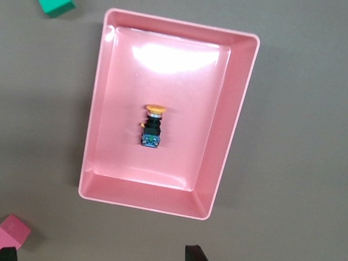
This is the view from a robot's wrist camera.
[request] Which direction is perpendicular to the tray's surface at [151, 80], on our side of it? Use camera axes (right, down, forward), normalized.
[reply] (0.11, 0.22, -0.97)
